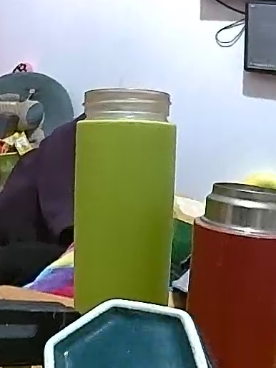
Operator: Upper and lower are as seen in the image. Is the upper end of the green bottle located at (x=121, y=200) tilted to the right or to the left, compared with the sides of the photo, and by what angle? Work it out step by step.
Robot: Ends: upper (x=122, y=89); lower (x=120, y=312)
Result: 0°
